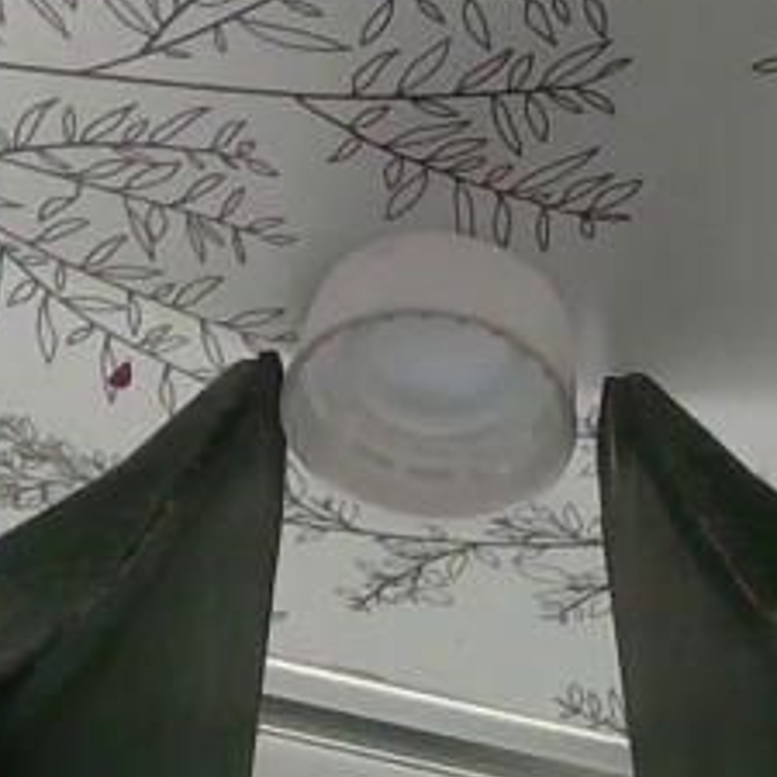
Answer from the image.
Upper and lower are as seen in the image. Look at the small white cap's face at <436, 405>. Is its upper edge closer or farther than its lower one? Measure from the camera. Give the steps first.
Normal (right, down, forward): [-0.17, 0.37, -0.91]
Result: Closer
